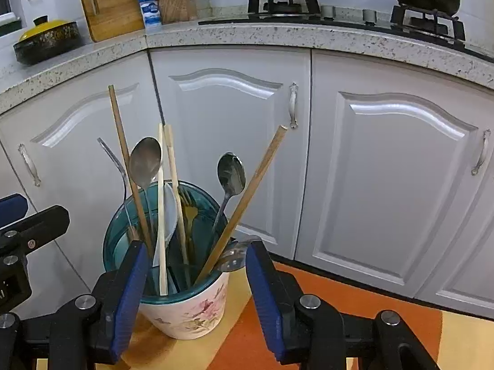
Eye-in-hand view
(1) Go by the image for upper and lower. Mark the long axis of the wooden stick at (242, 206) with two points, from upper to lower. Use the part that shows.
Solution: (283, 125) and (197, 284)
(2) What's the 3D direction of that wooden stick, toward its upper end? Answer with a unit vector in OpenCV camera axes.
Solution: x=0.41, y=-0.79, z=-0.45
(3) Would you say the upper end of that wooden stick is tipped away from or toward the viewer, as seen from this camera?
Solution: toward
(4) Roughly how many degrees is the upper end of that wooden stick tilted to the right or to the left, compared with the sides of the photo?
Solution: 28° right
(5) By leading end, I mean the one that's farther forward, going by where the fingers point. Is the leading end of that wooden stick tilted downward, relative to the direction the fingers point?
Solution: yes
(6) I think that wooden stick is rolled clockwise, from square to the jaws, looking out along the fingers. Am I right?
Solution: yes
